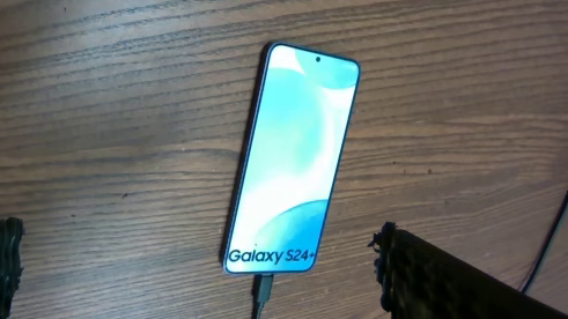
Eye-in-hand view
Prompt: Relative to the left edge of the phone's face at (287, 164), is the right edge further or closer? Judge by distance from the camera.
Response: further

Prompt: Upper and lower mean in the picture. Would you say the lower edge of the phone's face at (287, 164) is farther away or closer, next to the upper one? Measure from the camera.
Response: farther away

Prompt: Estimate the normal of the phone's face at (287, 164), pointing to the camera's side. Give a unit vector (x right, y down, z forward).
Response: x=0.51, y=0.29, z=-0.81

